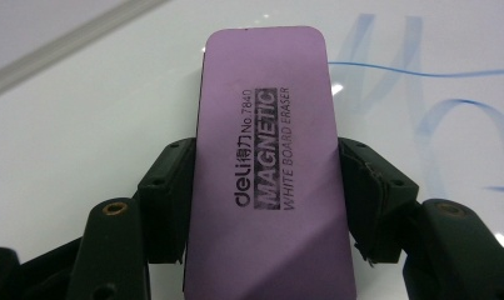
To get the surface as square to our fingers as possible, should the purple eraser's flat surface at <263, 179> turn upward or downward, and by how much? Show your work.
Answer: Normal (right, down, forward): (-0.01, -0.33, -0.95)
Fingers: (-0.04, -0.32, 0.95)
Result: turn it 38° down
